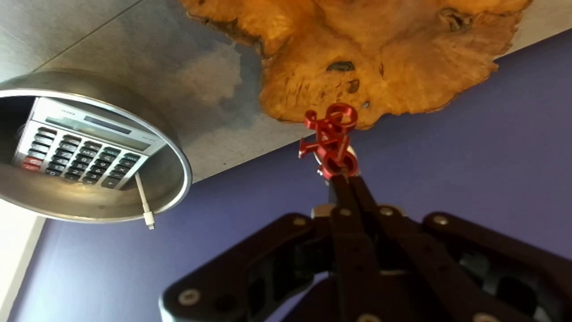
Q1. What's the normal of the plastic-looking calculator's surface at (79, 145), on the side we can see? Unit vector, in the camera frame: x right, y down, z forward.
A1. (0.05, 0.86, -0.50)

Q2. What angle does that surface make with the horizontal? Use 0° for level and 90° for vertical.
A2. 9°.

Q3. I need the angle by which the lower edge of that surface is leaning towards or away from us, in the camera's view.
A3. 60° away.

